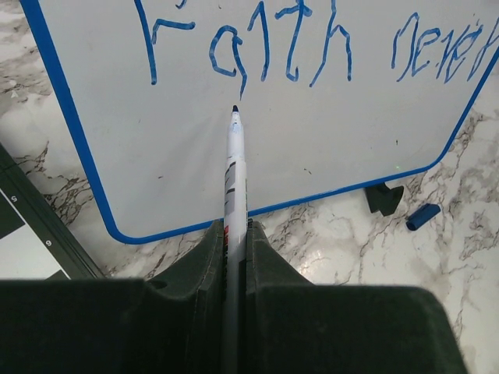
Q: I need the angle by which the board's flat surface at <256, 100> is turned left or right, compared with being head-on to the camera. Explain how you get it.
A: Normal (right, down, forward): [0.37, 0.59, -0.72]
Result: 25° right
